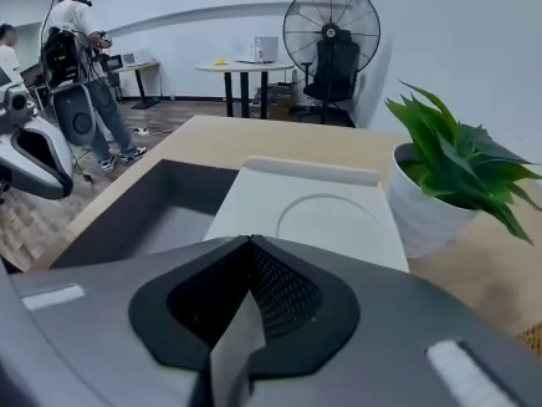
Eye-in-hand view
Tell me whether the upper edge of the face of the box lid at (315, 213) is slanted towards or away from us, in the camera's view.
Away from us

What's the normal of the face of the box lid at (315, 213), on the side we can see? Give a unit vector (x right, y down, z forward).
(0.01, -0.67, -0.74)

